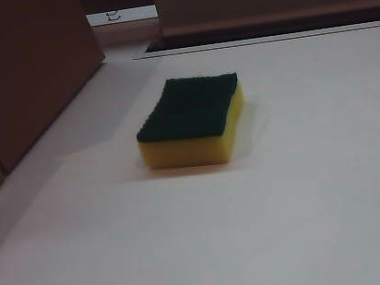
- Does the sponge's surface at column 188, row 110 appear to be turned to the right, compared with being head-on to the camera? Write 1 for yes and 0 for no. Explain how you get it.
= Normal (right, down, forward): x=-0.25, y=-0.82, z=-0.51
Result: 0
